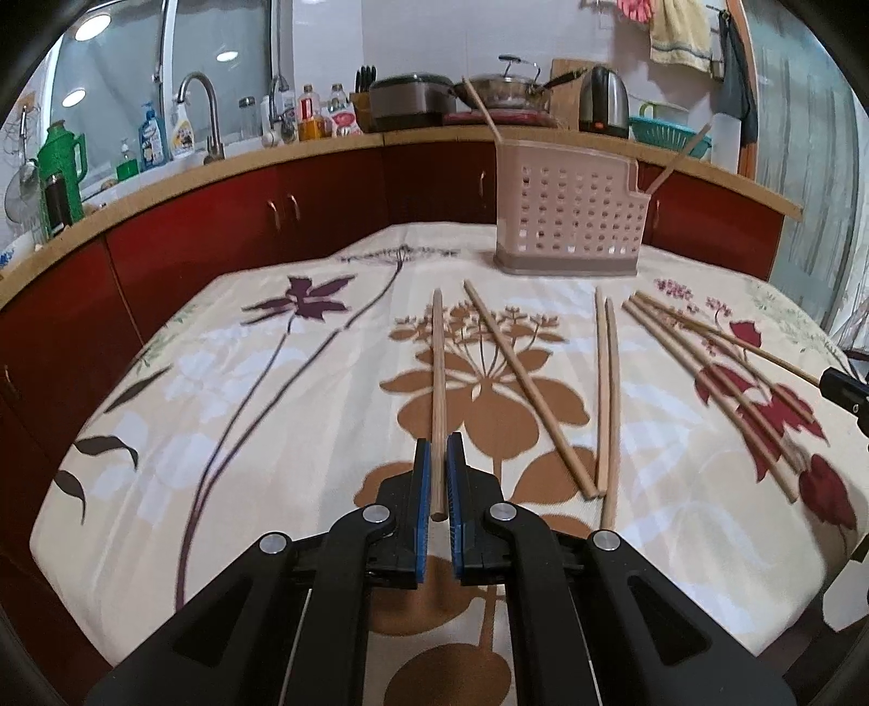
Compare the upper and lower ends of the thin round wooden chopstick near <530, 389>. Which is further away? the upper end
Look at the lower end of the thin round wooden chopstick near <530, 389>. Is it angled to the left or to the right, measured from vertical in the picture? right
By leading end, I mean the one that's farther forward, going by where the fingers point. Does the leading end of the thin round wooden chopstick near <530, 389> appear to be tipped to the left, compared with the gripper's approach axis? yes
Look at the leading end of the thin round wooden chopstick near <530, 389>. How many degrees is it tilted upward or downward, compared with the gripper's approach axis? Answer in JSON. {"direction": "up", "degrees": 23}
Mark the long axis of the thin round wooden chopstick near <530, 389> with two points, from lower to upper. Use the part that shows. <591, 499> and <463, 281>
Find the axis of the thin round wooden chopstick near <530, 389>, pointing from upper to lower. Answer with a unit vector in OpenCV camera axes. (0.20, 0.59, -0.79)
